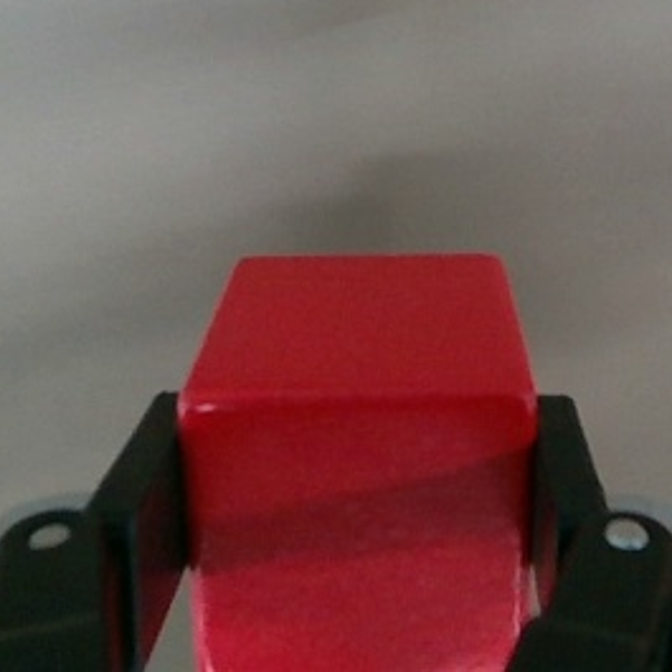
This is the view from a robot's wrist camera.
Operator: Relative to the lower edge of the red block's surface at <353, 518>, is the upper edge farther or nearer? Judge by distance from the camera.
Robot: nearer
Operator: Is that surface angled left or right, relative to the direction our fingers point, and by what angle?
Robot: 0°
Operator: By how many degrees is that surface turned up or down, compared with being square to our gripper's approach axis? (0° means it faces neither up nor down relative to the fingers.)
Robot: 4° down
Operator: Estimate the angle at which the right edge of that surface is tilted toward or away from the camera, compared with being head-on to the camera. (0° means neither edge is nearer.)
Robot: 4° toward
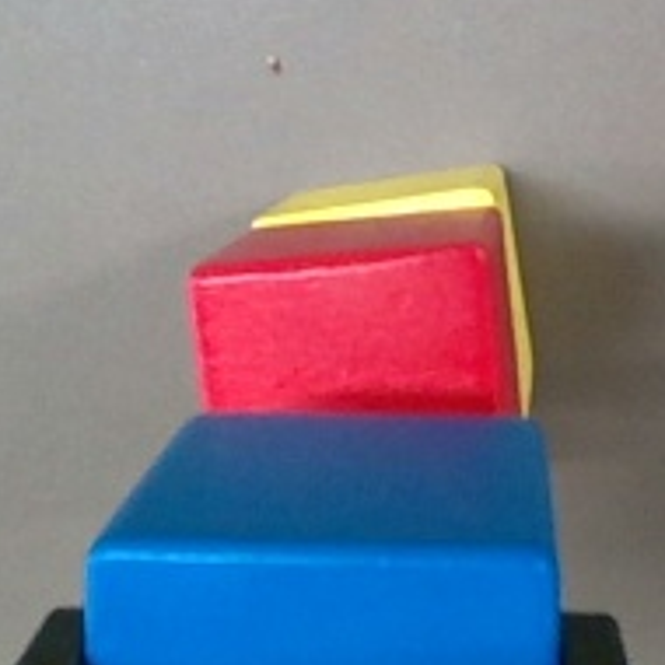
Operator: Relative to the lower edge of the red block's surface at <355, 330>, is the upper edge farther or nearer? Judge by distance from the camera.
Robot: nearer
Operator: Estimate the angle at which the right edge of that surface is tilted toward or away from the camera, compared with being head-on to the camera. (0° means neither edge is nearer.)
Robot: 10° toward
